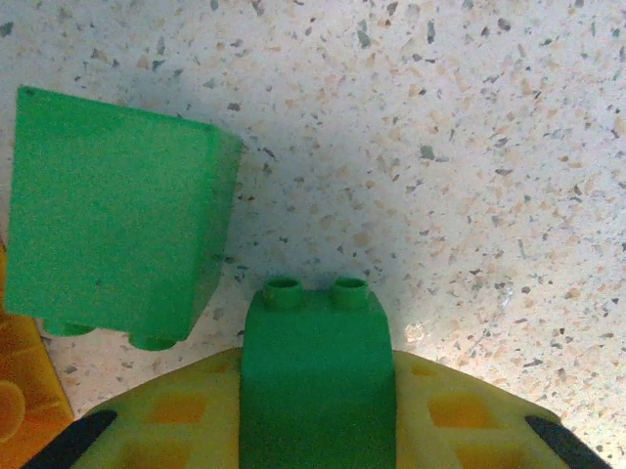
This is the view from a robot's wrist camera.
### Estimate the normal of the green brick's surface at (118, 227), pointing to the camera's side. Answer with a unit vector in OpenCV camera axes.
(0.07, 0.19, -0.98)

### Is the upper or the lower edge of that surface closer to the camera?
upper

